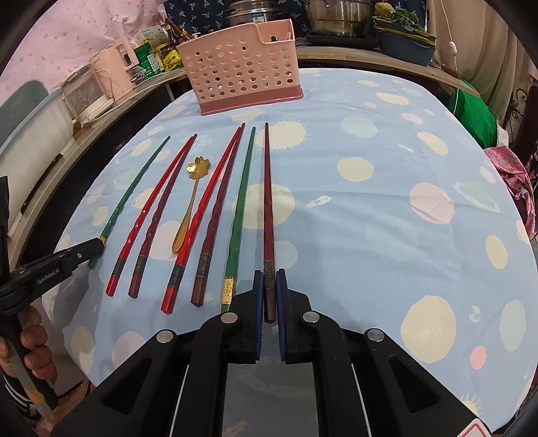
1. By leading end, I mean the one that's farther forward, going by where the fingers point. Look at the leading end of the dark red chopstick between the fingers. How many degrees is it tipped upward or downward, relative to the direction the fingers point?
Up by 38 degrees
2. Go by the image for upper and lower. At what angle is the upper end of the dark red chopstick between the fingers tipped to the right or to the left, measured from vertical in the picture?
Left by 1 degree
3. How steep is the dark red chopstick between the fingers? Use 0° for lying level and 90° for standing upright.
3 degrees
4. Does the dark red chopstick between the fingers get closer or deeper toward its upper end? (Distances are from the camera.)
Deeper
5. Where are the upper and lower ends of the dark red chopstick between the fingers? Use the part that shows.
<266, 123> and <271, 323>
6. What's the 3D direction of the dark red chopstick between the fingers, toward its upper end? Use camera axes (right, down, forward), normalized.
x=-0.02, y=-0.77, z=0.64
